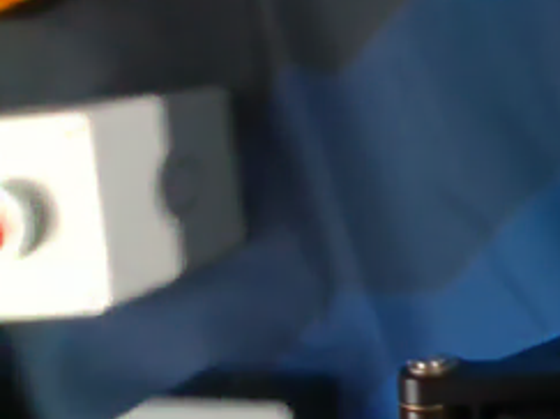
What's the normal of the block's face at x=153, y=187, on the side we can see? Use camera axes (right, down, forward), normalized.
(0.77, -0.04, -0.63)
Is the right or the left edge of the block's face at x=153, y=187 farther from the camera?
right
